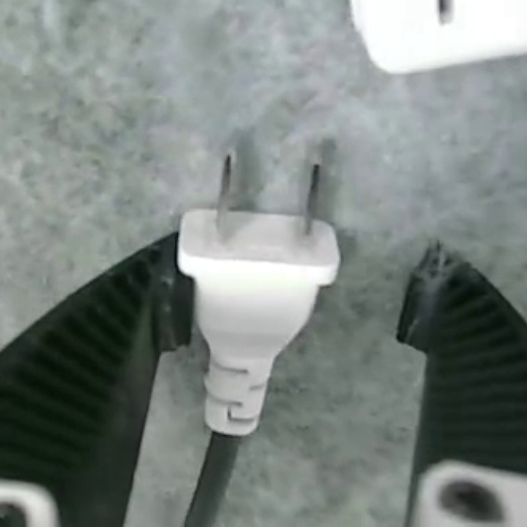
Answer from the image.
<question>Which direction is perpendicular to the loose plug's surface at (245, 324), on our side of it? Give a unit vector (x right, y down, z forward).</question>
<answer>x=-0.07, y=0.64, z=-0.77</answer>
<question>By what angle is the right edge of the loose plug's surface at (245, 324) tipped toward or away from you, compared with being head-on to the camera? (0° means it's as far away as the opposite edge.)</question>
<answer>7 deg toward me.</answer>
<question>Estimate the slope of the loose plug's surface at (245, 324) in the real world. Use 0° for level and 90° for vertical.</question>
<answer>4 deg.</answer>
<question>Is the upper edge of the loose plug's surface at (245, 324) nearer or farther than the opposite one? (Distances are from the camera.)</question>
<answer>Nearer.</answer>
